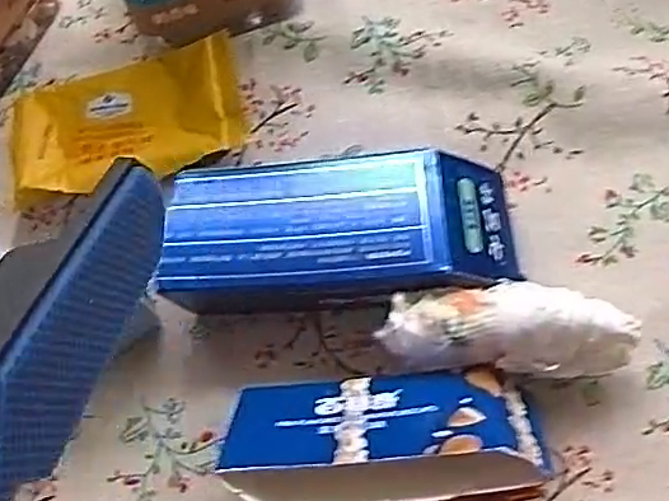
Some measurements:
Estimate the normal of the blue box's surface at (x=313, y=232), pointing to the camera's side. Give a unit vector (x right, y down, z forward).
x=-0.16, y=-0.45, z=-0.88

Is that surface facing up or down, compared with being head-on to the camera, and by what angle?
Up by 29°

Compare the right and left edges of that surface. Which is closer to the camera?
The right edge

